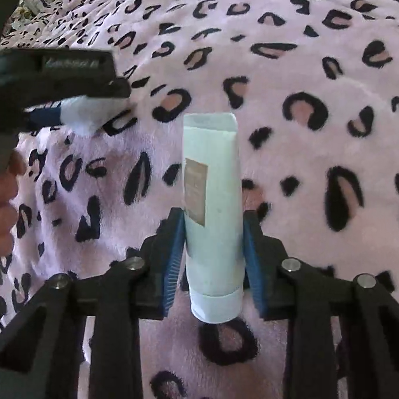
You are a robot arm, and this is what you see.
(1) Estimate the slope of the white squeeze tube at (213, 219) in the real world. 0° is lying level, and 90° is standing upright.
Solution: 31 degrees.
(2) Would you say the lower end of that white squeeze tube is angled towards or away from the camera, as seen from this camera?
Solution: Away.
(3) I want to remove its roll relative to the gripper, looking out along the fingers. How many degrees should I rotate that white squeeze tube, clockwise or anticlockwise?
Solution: Turn it clockwise by 2 degrees.
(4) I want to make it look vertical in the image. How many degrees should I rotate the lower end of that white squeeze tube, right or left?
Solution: Turn it left by 2 degrees.
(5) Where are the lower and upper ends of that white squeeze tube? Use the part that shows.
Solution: (216, 323) and (210, 113)
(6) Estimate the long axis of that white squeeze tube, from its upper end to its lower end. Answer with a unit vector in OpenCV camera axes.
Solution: x=0.04, y=0.97, z=0.22
